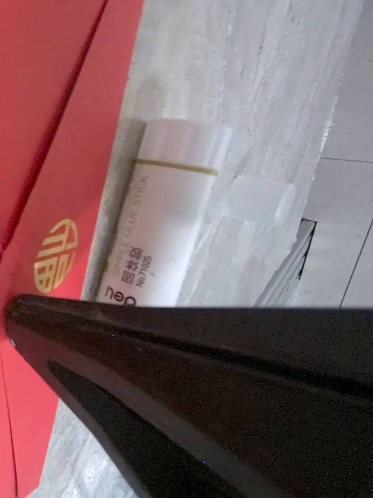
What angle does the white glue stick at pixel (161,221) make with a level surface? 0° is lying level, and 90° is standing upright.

2 degrees.

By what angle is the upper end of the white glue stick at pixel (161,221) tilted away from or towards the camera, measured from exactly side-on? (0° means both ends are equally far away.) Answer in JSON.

{"direction": "towards", "degrees": 4}

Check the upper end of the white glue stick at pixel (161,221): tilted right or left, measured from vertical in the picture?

Right.

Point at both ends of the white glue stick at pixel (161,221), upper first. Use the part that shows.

(196,120) and (128,314)

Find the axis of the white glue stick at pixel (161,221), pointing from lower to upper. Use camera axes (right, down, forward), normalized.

[0.31, -0.94, -0.10]

